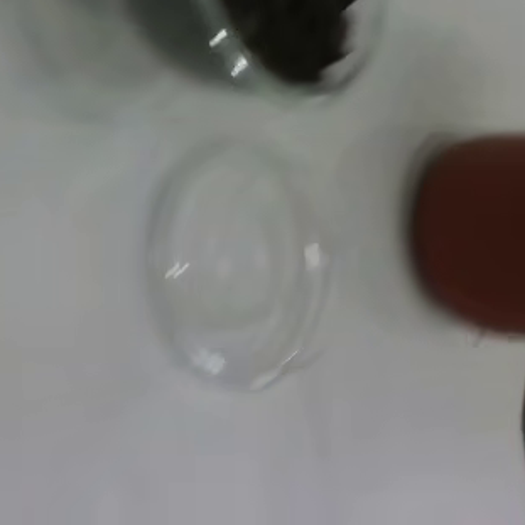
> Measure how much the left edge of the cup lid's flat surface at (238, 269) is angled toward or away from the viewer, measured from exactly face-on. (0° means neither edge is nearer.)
48 degrees toward the viewer.
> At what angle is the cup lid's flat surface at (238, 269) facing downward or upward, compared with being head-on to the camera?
5 degrees downward.
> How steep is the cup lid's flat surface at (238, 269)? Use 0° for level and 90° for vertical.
1 degree.
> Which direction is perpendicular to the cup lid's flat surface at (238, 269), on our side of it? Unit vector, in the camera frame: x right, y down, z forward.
x=0.76, y=0.06, z=-0.65
